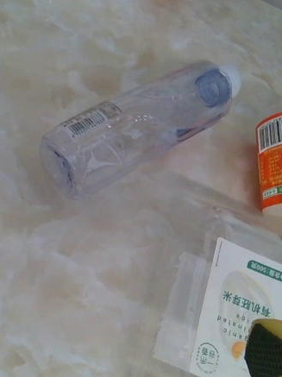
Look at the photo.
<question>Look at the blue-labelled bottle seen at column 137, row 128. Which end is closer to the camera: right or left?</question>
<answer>left</answer>
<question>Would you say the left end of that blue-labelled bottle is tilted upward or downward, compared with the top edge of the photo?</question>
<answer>down</answer>
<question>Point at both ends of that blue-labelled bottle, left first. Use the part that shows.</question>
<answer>column 51, row 177 and column 237, row 71</answer>
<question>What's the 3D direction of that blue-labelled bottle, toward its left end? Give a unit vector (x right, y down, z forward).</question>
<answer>(-0.68, 0.47, -0.57)</answer>
